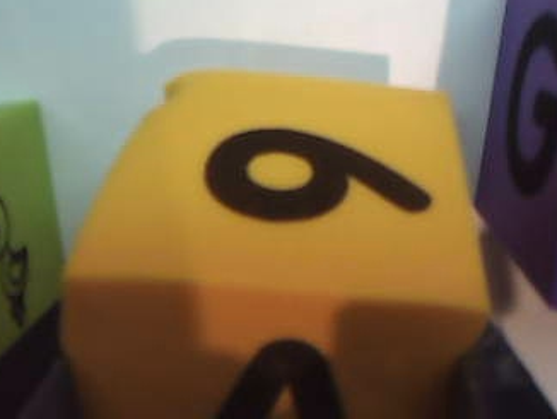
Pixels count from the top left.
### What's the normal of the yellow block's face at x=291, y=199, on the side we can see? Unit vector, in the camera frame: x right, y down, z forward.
x=0.09, y=-0.79, z=-0.61

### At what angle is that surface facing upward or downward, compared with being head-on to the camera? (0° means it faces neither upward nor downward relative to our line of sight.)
53 degrees upward

